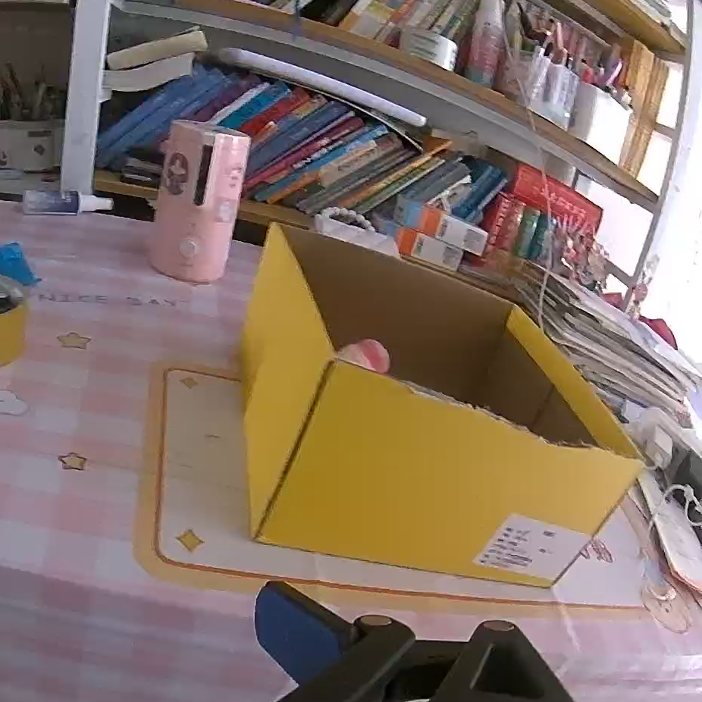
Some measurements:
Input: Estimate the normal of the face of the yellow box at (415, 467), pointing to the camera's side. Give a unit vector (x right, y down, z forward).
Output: (0.21, 0.49, -0.85)
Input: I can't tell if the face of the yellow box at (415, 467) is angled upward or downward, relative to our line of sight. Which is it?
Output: Downward
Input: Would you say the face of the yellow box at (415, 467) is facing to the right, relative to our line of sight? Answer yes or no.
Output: Yes
